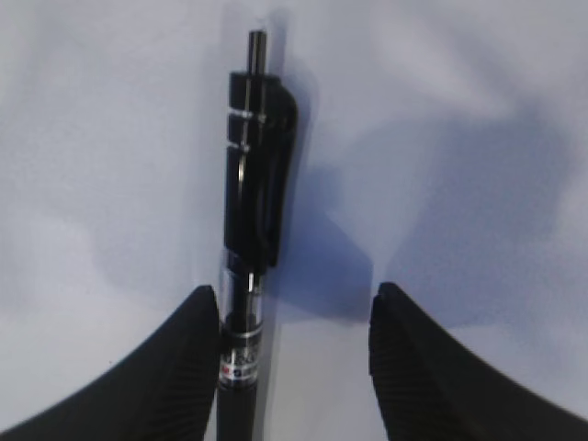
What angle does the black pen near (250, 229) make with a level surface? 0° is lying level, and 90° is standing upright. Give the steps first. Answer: Ends: upper (267, 31); lower (231, 440)
Axis, lower to upper (right, down, forward): x=0.11, y=-0.92, z=-0.37
Up: x=-0.07, y=0.39, z=-0.92
Result: 1°
